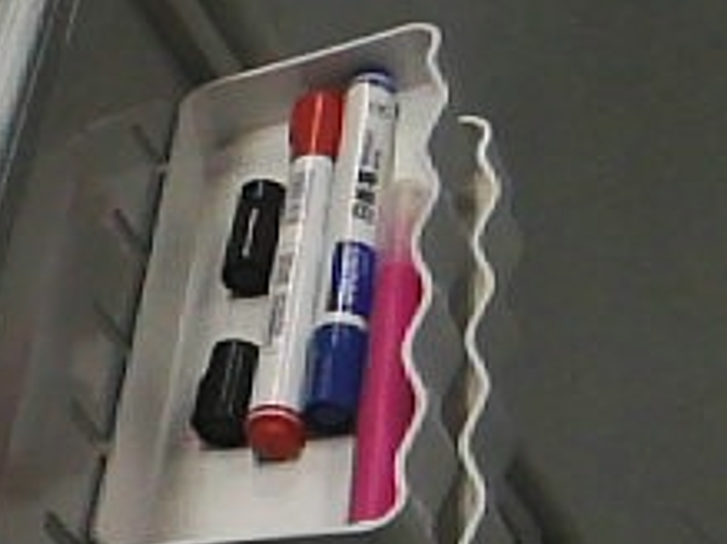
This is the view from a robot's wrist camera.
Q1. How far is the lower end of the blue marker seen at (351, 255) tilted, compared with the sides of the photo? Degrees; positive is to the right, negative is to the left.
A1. -7

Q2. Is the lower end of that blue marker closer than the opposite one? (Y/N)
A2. Y

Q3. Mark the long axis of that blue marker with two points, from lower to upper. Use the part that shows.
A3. (328, 433) and (375, 71)

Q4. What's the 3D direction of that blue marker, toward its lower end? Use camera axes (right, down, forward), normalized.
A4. (-0.07, 0.73, -0.68)

